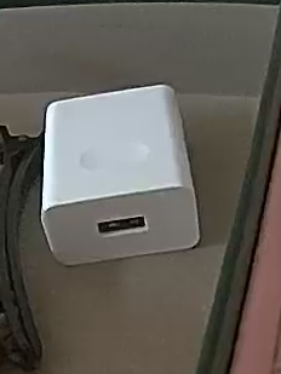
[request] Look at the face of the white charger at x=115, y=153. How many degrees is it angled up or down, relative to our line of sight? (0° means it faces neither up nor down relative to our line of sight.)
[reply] Up by 51 degrees.
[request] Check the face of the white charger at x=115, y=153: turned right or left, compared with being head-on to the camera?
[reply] Left.
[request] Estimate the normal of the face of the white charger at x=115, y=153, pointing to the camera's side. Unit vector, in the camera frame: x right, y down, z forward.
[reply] [-0.14, -0.74, -0.66]
